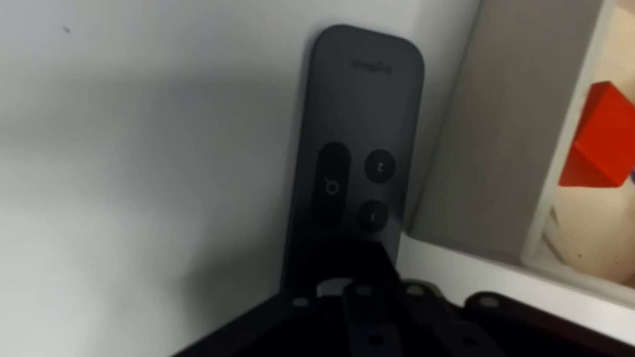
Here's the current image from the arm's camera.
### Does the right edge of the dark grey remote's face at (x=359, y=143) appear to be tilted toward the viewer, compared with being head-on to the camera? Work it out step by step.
Normal (right, down, forward): (0.31, -0.02, -0.95)
Result: No.

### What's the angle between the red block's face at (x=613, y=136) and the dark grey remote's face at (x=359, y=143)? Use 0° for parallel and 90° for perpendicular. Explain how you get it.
Normal (right, down, forward): (0.28, 0.02, -0.96)
Other normal: (0.31, -0.02, -0.95)
Result: 3 deg.

